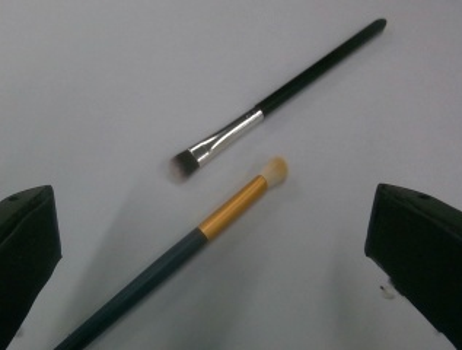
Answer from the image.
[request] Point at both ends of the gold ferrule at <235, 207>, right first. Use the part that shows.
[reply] <266, 180> and <204, 234>
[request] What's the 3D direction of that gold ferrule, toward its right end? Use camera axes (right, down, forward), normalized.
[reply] x=0.72, y=-0.60, z=0.36
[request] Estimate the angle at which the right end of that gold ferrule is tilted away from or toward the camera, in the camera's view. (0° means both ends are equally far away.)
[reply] away by 18°
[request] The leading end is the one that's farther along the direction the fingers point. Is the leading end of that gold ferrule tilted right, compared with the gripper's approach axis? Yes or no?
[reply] yes
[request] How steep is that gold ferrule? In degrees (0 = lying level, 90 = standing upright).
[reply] 3°
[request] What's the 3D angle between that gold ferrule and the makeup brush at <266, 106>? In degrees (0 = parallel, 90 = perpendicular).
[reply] 2°
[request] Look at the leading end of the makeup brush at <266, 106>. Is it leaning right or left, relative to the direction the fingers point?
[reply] right
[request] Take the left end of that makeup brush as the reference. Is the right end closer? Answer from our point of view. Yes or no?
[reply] no
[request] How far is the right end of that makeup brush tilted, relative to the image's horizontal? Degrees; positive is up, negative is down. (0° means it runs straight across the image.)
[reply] 36
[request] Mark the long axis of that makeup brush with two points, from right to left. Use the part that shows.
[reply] <385, 20> and <173, 174>
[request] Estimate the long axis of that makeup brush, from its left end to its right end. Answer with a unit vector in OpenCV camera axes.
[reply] x=0.74, y=-0.57, z=0.35
